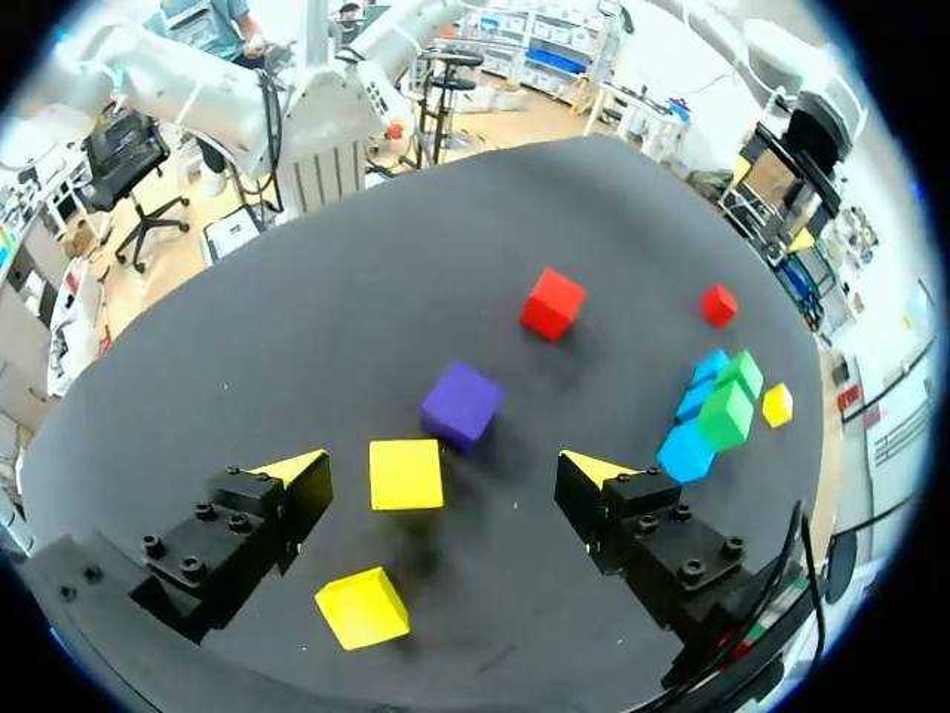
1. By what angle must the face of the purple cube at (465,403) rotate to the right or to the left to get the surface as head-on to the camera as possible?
turn it left by 10 deg
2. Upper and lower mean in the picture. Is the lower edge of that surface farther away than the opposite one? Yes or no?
no
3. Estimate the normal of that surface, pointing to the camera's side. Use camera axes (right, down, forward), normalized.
[0.20, -0.46, -0.86]
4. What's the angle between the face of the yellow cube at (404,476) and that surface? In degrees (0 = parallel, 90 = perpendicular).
2 deg
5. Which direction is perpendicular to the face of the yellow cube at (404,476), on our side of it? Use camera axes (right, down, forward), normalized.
[0.17, -0.45, -0.88]
